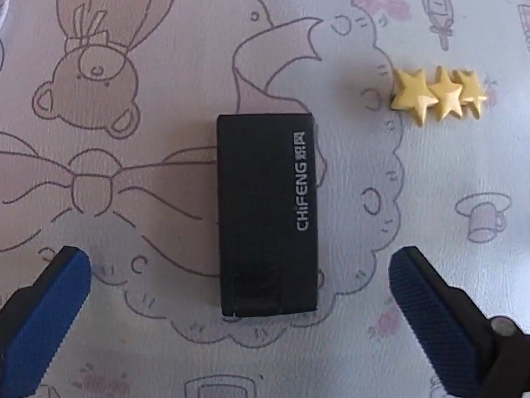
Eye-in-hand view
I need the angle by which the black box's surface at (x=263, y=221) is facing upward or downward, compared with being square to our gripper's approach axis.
25 degrees upward
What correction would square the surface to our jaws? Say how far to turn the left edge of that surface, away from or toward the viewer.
Turn it 5 degrees away from the viewer
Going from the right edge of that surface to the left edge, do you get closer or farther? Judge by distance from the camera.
Closer
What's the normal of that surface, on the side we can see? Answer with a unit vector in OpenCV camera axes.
(0.16, -0.01, -0.99)
